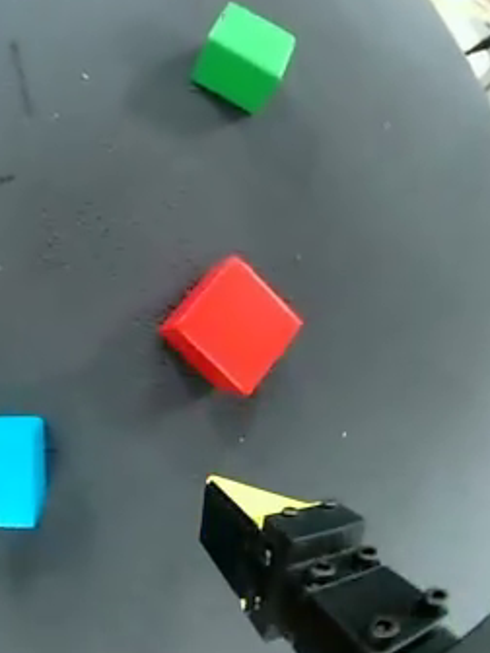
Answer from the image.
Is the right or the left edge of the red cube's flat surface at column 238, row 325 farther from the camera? The right edge
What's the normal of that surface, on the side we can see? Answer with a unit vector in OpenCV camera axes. x=0.36, y=-0.05, z=-0.93
